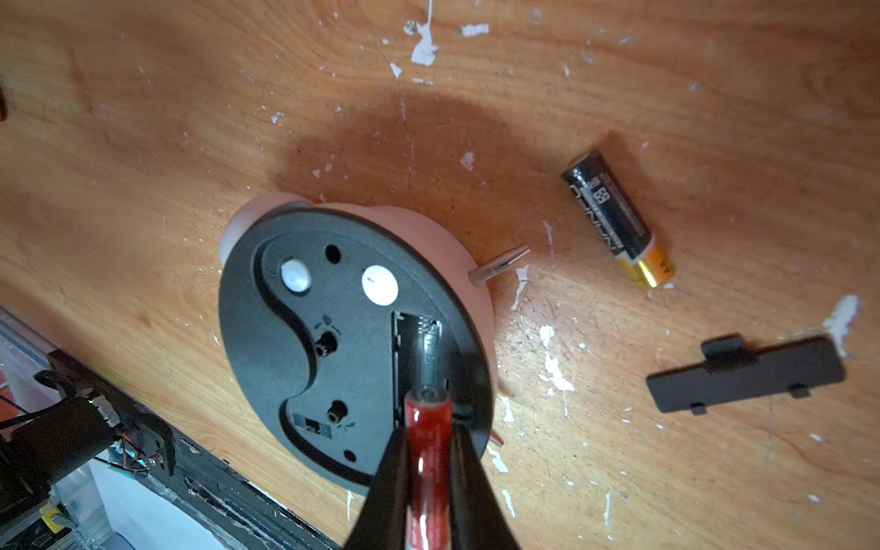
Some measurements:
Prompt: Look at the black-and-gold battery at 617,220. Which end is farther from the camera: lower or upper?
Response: lower

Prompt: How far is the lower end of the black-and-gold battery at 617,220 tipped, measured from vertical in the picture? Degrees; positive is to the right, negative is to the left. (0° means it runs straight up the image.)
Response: 32

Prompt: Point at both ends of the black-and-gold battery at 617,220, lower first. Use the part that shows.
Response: 658,286 and 579,158

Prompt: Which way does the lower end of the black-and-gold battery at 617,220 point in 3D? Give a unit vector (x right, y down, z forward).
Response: x=0.58, y=0.81, z=0.10

